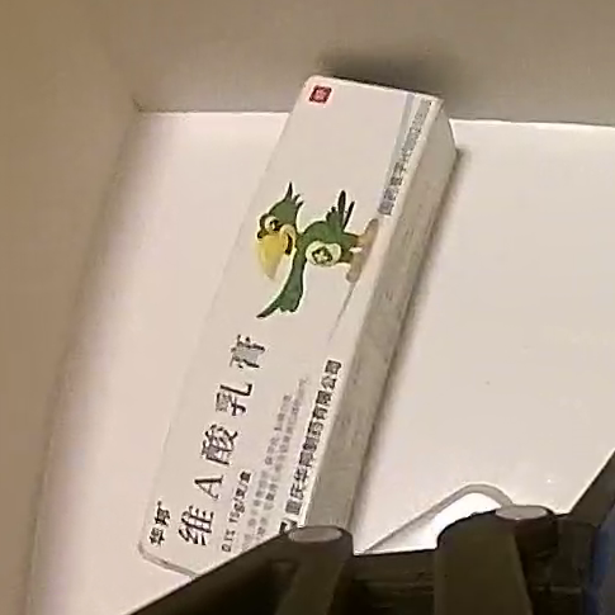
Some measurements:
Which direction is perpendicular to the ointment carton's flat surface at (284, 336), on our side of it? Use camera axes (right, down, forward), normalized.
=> (-0.28, -0.37, -0.89)
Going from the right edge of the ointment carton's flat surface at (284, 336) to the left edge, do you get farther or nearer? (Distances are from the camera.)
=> Farther
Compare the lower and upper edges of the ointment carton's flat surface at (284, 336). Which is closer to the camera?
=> The lower edge
